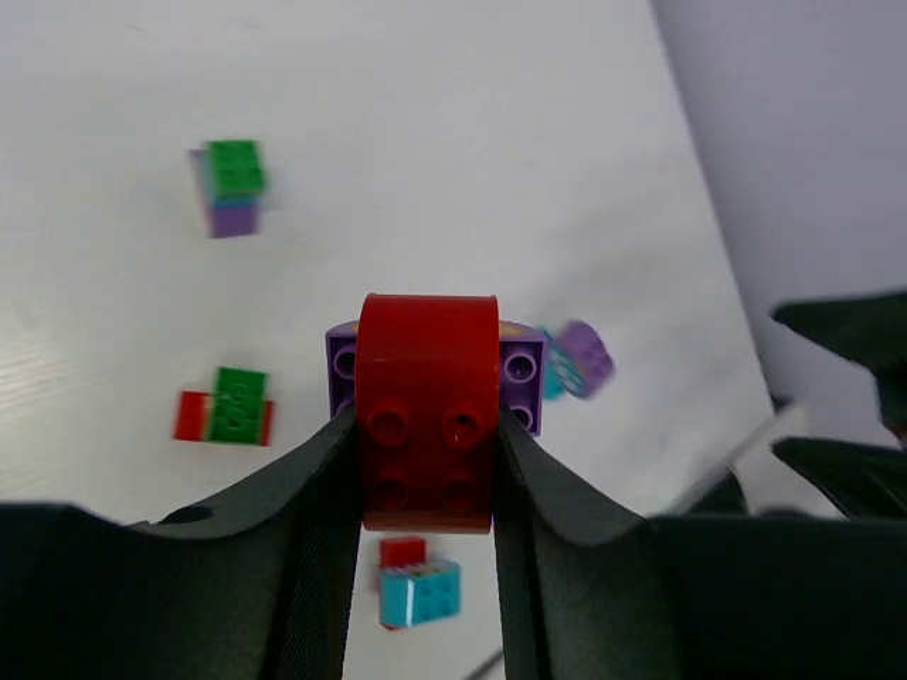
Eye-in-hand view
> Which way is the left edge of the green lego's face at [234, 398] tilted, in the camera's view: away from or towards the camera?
towards
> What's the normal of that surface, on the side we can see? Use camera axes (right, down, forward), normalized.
(0.52, -0.13, -0.84)
